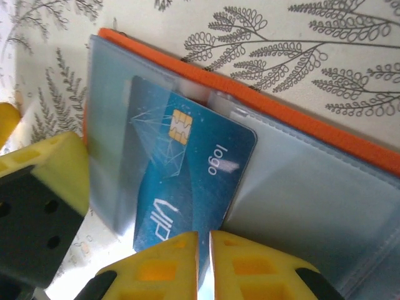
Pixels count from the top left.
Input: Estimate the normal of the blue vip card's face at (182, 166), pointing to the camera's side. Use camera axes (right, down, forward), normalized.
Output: [-0.57, 0.22, -0.79]
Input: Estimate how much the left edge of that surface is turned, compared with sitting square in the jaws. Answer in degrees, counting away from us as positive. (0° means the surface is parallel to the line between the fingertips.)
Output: 35
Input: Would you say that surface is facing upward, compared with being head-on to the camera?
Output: no
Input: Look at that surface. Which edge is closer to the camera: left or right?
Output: right
